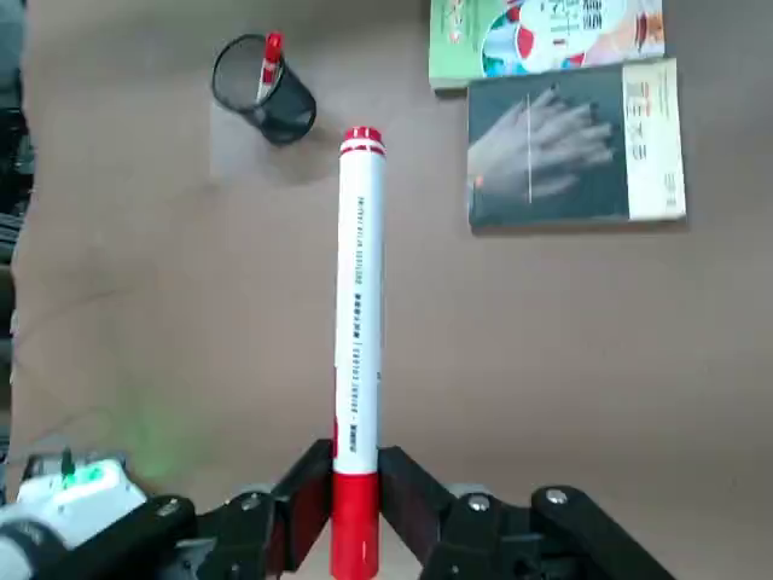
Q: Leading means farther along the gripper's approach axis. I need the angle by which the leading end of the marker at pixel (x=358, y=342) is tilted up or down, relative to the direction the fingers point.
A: 75 degrees up
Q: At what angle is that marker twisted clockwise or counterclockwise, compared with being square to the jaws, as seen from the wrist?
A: 2 degrees clockwise
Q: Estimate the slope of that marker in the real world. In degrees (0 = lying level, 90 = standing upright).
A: 3 degrees
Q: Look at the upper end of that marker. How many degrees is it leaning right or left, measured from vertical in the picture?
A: 2 degrees right
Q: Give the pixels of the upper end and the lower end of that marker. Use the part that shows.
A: (x=366, y=127) and (x=350, y=579)
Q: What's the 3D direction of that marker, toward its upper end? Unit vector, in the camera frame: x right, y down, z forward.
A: [0.03, -0.99, 0.15]
